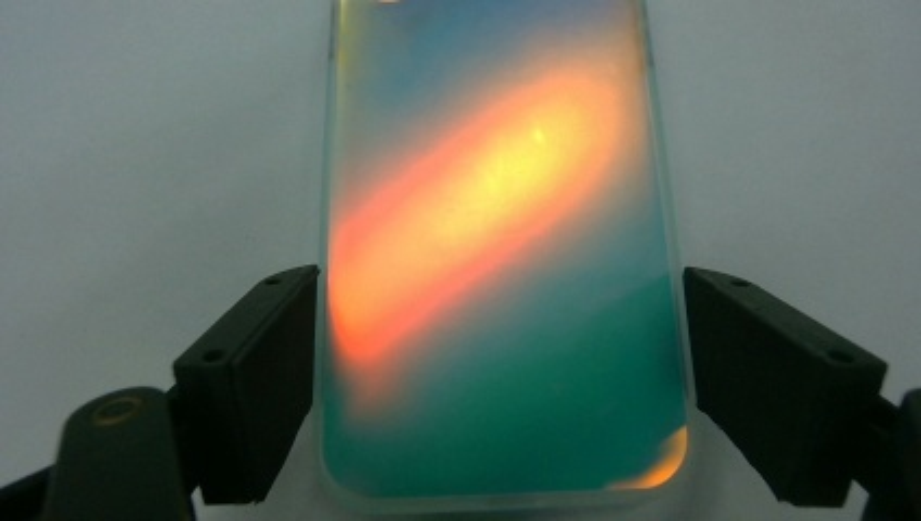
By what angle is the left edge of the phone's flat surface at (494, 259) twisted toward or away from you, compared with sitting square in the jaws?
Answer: 1° away
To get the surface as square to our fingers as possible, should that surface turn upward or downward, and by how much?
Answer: Turn it 29° down
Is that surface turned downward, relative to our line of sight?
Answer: Nope
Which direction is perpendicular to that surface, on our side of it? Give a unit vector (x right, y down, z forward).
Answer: [-0.01, -0.20, -0.98]
